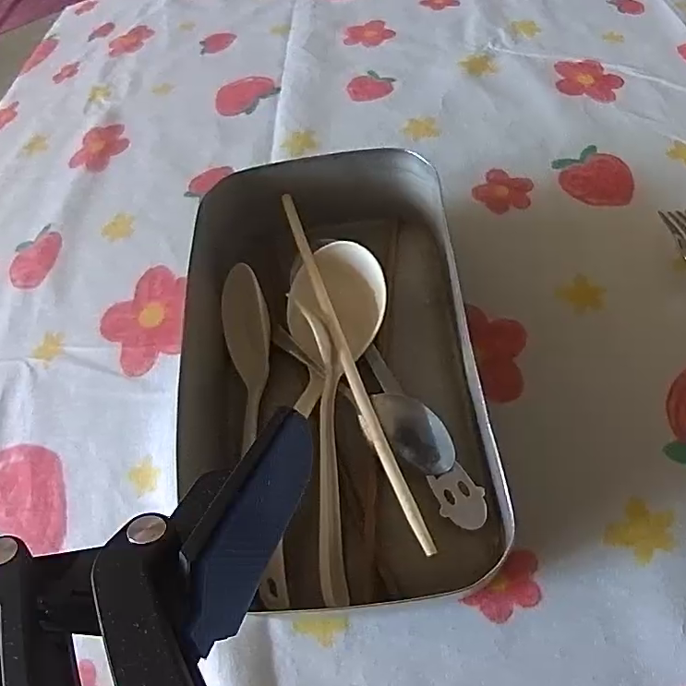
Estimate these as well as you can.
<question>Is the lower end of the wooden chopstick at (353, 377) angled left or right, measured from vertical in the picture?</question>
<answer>right</answer>
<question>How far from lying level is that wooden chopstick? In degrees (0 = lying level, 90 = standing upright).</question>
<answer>2°</answer>
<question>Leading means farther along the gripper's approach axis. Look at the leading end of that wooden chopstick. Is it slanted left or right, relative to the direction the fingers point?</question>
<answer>left</answer>
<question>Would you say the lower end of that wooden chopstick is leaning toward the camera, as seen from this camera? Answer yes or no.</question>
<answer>yes</answer>
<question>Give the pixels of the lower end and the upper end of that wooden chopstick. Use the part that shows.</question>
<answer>(433, 555) and (287, 193)</answer>
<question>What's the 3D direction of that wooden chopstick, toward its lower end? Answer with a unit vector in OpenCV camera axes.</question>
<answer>[0.32, 0.82, -0.47]</answer>
